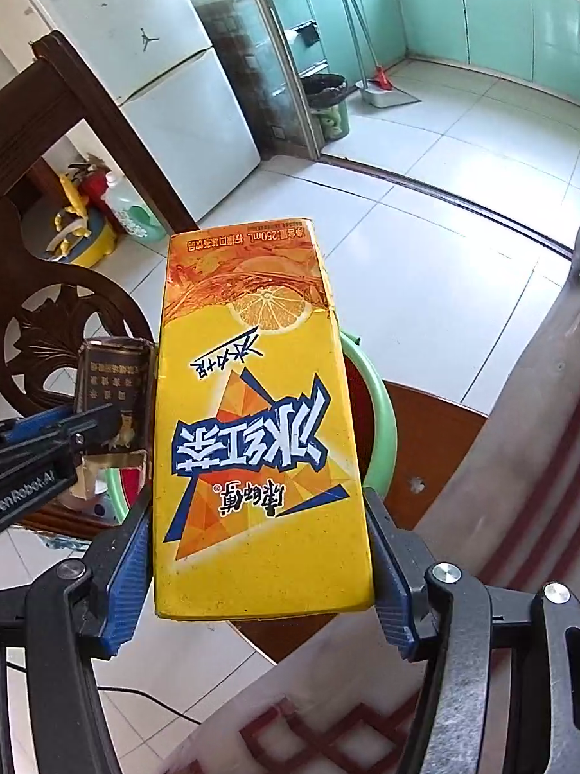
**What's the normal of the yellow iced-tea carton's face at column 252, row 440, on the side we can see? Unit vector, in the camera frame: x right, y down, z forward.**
(-0.02, -0.46, -0.89)

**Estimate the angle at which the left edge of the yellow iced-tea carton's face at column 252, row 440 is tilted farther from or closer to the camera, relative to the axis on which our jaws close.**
6° farther from the camera

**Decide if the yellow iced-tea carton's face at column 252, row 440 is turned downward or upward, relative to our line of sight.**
upward

